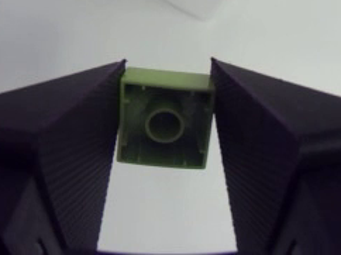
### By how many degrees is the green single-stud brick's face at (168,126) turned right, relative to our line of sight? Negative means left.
-1

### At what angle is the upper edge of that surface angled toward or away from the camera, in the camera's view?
Toward by 30°

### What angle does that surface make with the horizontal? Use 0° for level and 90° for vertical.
27°

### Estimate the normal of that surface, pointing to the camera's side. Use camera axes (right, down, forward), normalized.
x=-0.01, y=0.50, z=-0.87

